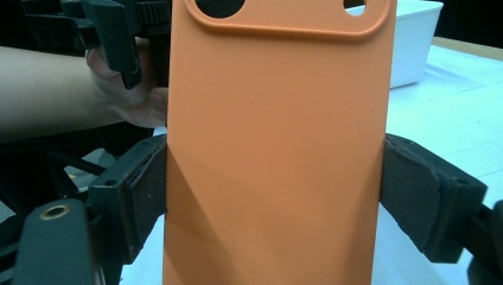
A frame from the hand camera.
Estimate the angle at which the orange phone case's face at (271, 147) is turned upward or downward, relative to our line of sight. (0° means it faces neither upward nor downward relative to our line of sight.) downward by 7°
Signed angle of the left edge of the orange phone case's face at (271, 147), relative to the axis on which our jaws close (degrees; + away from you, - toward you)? 3
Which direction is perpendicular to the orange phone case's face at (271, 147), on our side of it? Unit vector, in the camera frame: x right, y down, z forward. [-0.04, 0.10, -0.99]
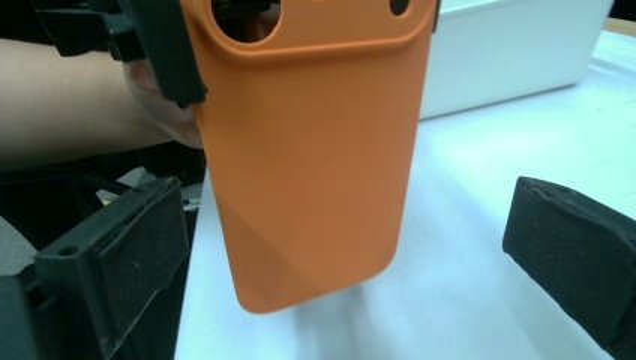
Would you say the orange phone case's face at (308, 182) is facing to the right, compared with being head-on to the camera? yes
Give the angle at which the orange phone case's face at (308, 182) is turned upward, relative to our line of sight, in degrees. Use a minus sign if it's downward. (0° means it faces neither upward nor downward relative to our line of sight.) -34
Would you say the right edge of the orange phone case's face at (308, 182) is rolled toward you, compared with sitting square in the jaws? no
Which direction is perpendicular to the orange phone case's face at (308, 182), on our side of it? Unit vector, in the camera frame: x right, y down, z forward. [0.35, 0.52, -0.78]
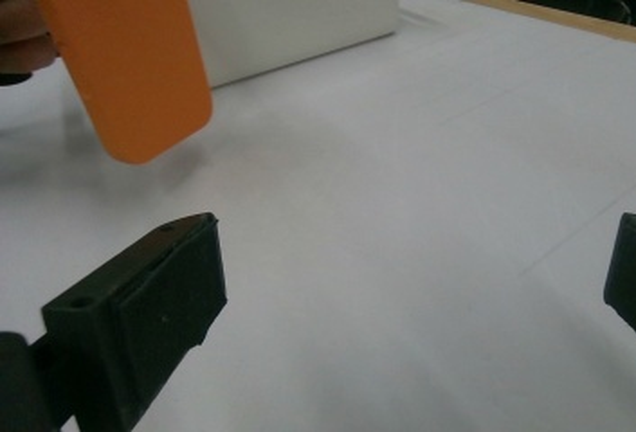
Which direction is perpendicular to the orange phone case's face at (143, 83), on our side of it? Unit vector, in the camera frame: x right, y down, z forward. [0.78, 0.33, -0.52]
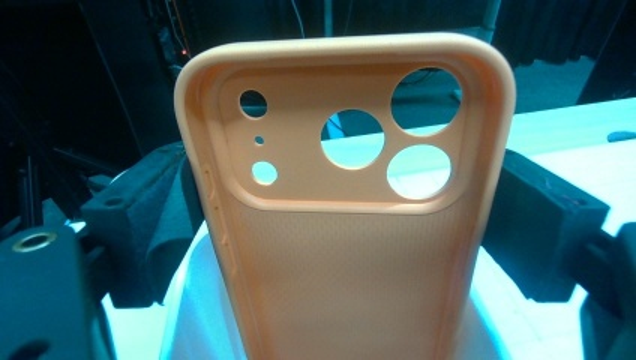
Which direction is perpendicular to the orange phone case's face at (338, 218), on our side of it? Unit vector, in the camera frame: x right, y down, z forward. [-0.12, 0.36, -0.92]
